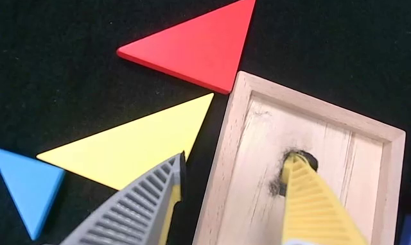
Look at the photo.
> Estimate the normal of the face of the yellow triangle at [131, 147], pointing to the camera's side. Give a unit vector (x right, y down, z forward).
[0.24, -0.12, -0.96]
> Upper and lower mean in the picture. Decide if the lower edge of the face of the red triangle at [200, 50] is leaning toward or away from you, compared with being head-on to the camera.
toward me
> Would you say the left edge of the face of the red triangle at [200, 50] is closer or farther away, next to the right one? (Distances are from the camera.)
closer
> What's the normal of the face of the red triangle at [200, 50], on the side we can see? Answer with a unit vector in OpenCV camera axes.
[0.24, -0.13, -0.96]
